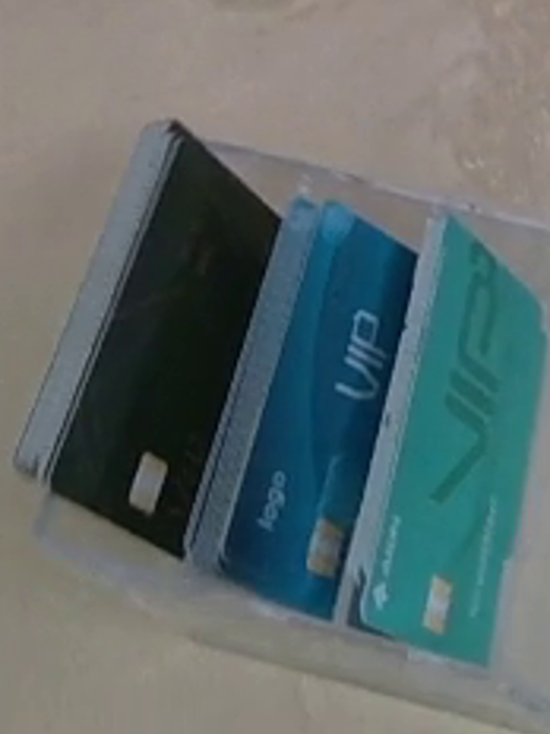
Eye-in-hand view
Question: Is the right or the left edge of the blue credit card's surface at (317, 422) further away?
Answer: The right edge

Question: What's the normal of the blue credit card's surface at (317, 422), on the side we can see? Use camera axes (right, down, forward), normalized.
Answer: (0.54, -0.11, -0.84)

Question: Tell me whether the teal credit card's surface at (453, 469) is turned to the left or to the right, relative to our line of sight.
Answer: To the right

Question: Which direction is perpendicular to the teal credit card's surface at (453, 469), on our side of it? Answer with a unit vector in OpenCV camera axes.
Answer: (0.75, 0.00, -0.66)

